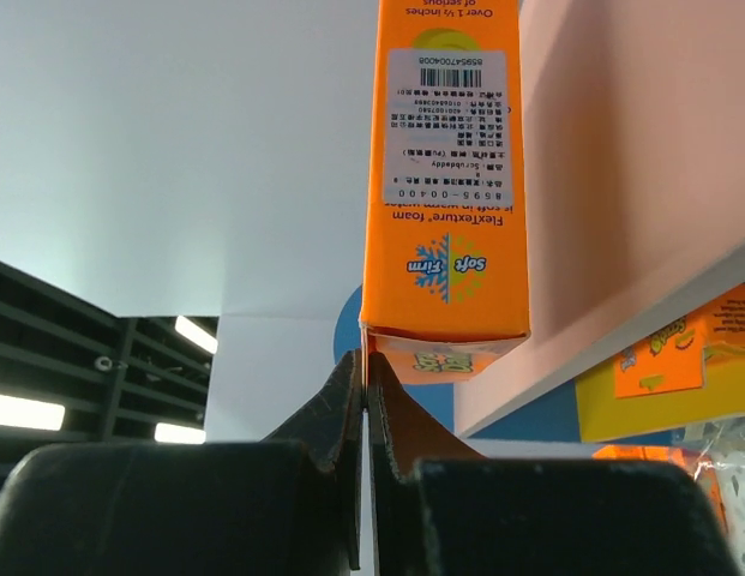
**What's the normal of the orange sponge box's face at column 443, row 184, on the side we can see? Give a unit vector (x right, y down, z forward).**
[-0.06, -0.23, -0.97]

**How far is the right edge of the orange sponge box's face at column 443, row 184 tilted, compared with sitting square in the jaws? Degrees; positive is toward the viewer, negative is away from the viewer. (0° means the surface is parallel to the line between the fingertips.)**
4

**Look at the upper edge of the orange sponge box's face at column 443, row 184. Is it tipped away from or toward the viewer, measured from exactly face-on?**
away from the viewer

